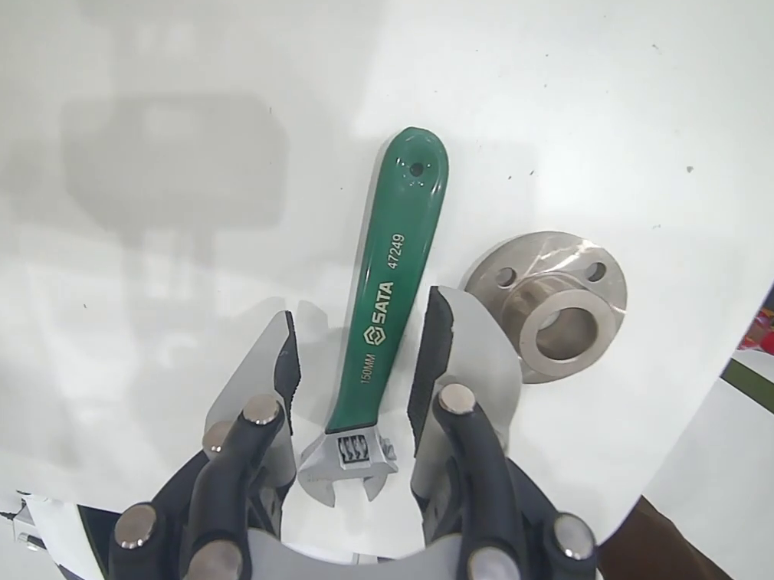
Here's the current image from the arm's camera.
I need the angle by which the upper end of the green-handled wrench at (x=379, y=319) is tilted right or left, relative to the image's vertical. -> right by 13 degrees
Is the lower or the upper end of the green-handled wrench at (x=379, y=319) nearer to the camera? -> the upper end
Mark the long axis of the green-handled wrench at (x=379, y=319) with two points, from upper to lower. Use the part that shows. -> (x=422, y=129) and (x=336, y=507)
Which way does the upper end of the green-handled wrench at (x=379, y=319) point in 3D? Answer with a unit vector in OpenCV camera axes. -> [0.21, -0.94, -0.28]
